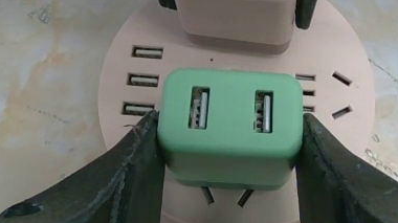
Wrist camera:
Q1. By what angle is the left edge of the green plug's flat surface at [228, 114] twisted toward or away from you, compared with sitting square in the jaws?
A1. 1 degree toward me

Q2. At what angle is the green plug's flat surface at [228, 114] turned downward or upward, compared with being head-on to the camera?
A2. 18 degrees upward

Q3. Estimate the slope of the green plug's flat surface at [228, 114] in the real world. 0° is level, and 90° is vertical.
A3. 3 degrees

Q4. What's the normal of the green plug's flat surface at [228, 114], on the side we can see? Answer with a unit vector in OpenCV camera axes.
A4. [-0.05, -0.32, -0.95]

